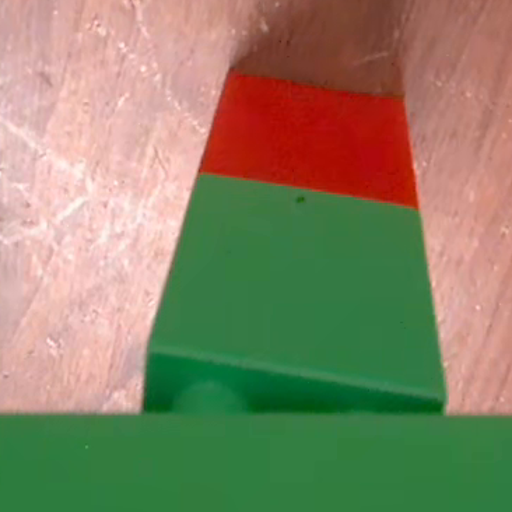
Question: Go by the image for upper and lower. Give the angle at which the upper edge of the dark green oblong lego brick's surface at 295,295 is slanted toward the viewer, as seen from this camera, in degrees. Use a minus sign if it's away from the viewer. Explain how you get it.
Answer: Normal (right, down, forward): (0.10, -0.85, -0.51)
Result: -57

